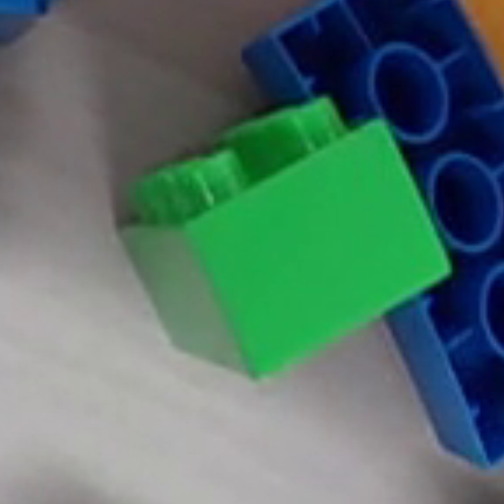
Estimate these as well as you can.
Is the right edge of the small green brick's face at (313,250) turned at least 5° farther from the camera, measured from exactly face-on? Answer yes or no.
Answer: Yes
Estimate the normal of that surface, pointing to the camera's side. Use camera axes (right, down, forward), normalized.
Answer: [0.26, 0.01, -0.96]
